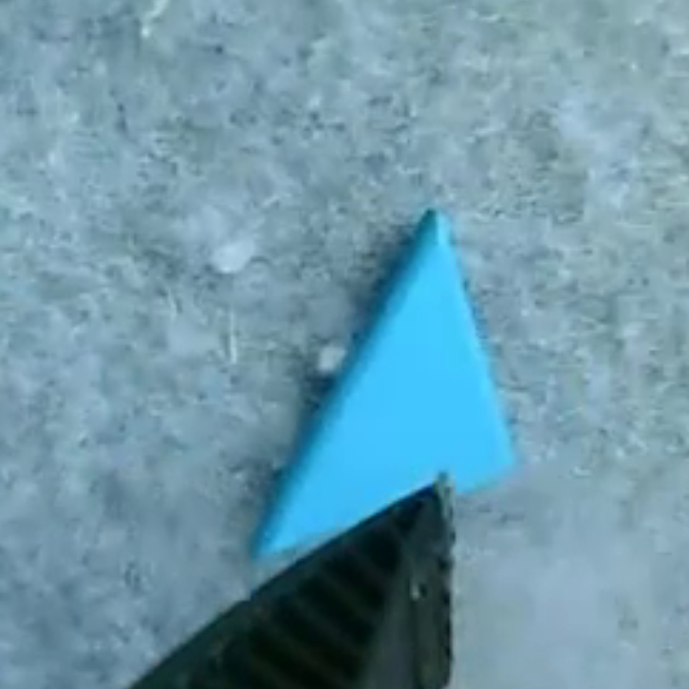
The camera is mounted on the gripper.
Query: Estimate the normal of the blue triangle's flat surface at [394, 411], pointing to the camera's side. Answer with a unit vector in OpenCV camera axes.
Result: x=0.03, y=0.19, z=-0.98
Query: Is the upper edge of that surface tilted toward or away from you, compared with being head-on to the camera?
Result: Toward.
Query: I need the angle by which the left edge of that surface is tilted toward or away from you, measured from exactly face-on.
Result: 4° toward.
